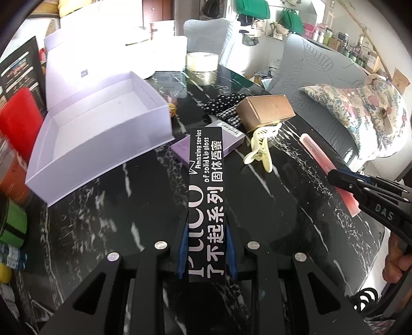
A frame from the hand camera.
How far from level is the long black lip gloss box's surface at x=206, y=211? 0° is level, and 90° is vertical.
19°
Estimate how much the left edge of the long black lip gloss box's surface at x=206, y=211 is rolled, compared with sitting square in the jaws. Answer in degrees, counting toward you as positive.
-2
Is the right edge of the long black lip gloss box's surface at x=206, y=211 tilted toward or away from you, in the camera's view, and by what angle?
Toward by 1°
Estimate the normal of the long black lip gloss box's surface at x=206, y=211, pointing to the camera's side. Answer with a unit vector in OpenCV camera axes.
[-0.02, -0.33, -0.94]
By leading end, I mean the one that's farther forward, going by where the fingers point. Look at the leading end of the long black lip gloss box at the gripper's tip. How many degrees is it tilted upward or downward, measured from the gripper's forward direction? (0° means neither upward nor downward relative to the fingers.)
Up by 58°
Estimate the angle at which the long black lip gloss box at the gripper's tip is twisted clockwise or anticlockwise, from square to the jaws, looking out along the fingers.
Anticlockwise by 2°
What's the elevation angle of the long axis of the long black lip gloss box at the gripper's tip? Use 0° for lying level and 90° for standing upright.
18°
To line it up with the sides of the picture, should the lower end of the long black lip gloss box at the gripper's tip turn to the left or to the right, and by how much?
Turn it left by 1°
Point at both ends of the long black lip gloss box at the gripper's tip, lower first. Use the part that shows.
x=207, y=282 and x=204, y=126
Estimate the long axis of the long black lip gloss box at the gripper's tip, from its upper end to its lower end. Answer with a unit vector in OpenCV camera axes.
[0.02, 0.94, -0.33]
